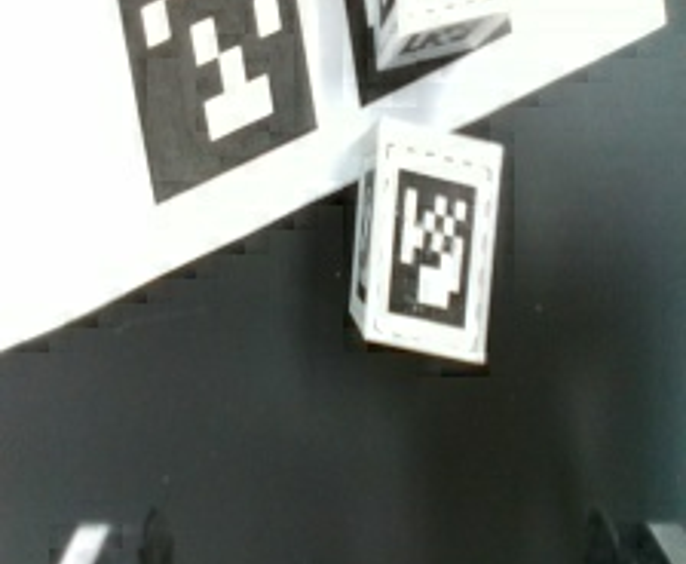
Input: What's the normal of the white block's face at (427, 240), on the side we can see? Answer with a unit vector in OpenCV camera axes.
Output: (0.10, 0.07, -0.99)
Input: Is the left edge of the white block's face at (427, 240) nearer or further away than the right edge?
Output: nearer
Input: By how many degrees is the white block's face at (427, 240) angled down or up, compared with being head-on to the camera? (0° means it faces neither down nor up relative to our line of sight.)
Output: down by 1°
